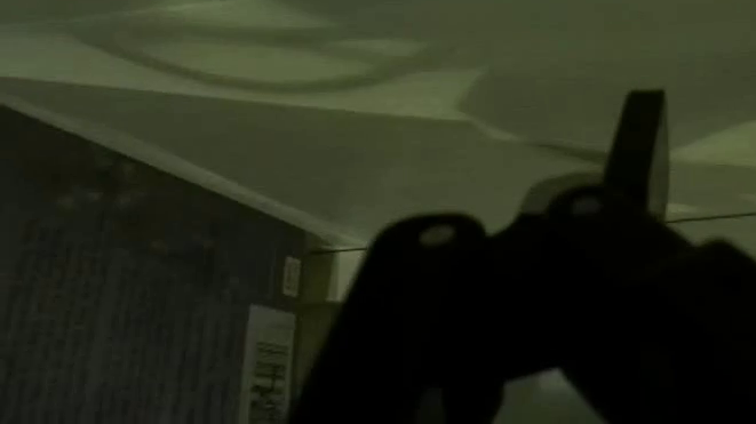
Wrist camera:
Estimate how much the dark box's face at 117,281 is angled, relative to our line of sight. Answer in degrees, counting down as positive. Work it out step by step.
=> Normal (right, down, forward): [0.87, -0.14, -0.47]
Result: -9
